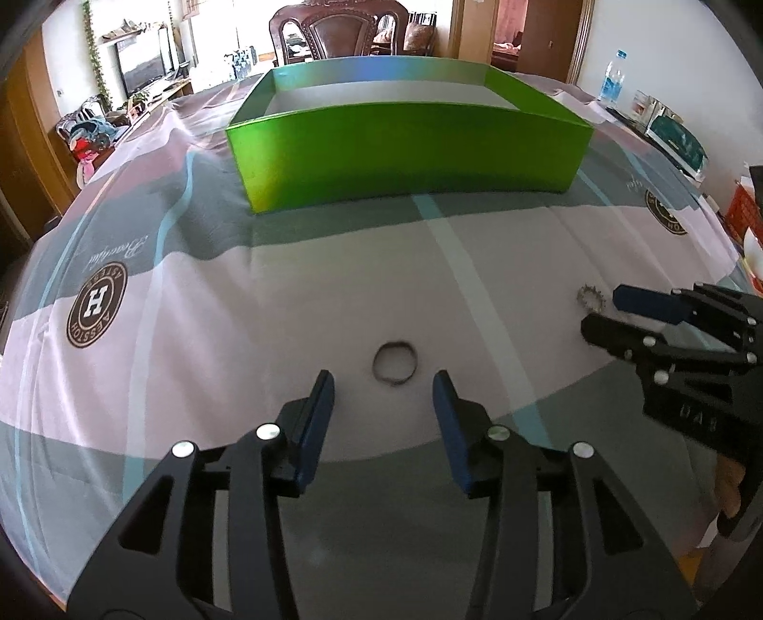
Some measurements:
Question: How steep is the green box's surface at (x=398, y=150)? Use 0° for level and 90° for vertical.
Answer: 89°.

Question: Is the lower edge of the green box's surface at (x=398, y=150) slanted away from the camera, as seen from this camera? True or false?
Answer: True.

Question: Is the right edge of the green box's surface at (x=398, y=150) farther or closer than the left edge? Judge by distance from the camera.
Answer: Farther.

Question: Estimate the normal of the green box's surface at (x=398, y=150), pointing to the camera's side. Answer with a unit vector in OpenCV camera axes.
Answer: [0.19, 0.85, -0.50]

